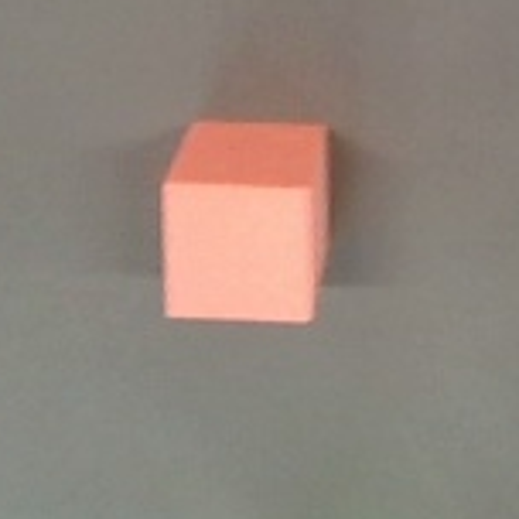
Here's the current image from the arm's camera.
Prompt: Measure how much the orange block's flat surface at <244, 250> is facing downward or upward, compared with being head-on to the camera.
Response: Downward by 28 degrees

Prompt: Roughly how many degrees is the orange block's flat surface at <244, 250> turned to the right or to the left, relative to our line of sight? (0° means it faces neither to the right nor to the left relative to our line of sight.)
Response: To the left by 8 degrees

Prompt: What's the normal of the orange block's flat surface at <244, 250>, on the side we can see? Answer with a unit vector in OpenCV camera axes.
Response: x=-0.11, y=0.48, z=-0.87

